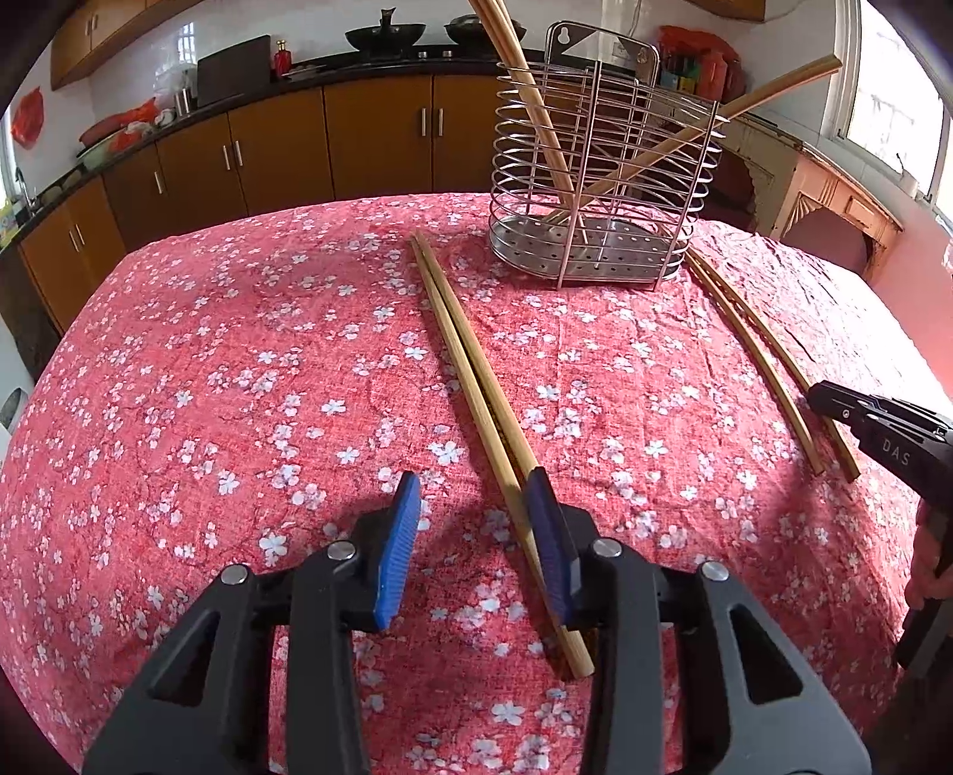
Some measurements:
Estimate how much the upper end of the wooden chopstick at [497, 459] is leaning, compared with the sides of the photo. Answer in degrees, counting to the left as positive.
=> 21
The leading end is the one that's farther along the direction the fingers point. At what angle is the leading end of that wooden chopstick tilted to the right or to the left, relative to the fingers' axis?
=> left by 21 degrees
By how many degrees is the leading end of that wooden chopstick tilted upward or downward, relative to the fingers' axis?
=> up by 37 degrees
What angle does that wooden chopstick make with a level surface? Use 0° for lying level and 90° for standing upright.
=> 1 degree
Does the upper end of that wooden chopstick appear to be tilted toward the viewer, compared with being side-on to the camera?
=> no
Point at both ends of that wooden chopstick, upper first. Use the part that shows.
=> [414, 236] and [580, 678]
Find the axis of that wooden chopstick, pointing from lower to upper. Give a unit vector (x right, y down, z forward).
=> [-0.29, -0.76, 0.58]
